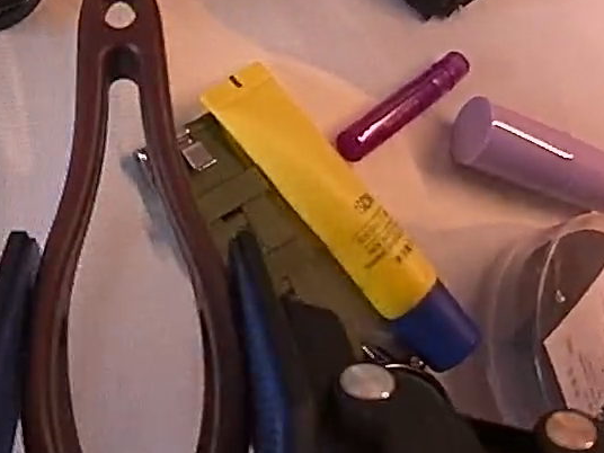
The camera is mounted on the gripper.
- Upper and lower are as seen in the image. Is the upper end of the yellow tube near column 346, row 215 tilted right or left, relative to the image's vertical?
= Left
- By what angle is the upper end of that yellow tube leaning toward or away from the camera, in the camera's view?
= Toward the camera by 4 degrees
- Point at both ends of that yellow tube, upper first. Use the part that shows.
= column 227, row 73 and column 461, row 360
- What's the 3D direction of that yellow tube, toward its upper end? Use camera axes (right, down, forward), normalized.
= (-0.63, -0.77, -0.03)
